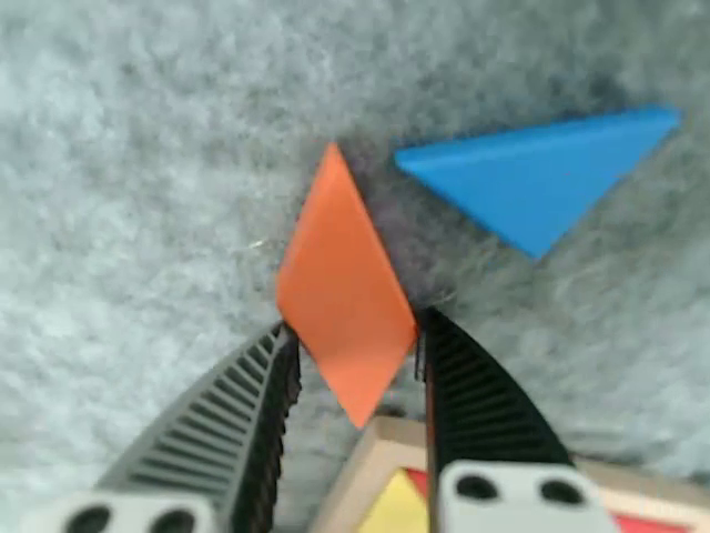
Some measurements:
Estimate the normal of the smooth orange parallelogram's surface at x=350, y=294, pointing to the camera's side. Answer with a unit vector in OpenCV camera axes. [-0.03, 0.56, -0.83]
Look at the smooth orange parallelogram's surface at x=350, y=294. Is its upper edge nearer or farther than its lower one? nearer
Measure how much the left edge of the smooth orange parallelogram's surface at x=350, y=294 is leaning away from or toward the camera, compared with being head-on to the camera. away from the camera by 3°
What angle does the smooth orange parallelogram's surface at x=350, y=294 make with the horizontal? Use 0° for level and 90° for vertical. 0°
